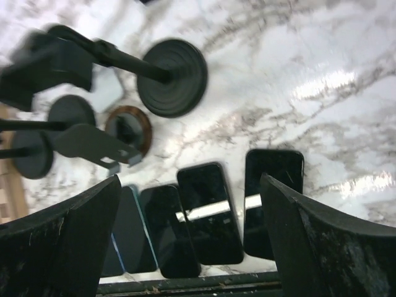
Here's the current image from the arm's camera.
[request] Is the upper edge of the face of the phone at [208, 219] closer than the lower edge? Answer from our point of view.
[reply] Yes
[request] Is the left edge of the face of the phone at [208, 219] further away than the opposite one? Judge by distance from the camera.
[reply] Yes
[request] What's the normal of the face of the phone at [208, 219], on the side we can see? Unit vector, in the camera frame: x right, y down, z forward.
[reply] [-0.38, 0.08, -0.92]
